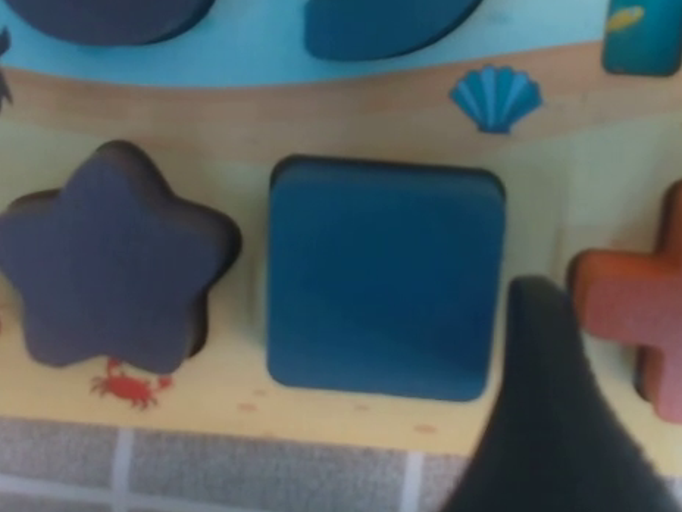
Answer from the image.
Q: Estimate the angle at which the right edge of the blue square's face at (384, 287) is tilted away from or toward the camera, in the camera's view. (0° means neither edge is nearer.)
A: Toward the camera by 3°.
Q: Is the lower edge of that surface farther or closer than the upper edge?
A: Farther.
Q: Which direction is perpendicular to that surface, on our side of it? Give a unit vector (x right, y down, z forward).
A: (-0.10, 0.31, -0.95)
